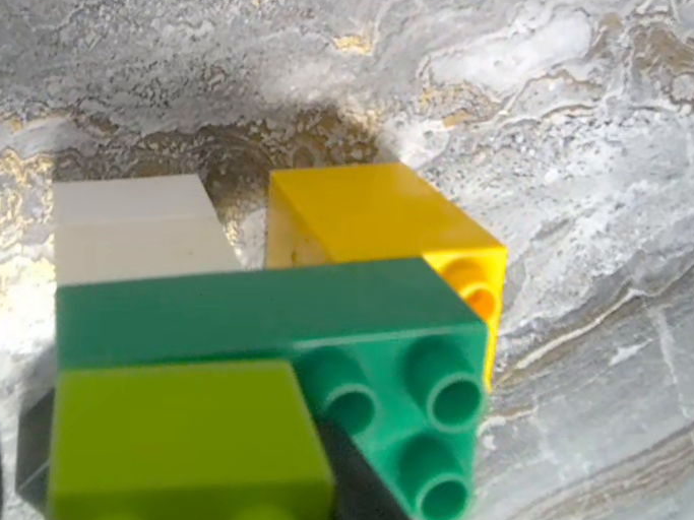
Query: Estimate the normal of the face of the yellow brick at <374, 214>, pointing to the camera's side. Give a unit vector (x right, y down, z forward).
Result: x=0.13, y=-0.86, z=-0.49
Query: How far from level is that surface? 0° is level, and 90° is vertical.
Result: 88°.
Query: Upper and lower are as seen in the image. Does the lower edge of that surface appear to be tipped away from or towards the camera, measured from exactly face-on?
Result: Towards the camera.
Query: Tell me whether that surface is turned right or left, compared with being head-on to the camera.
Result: Right.
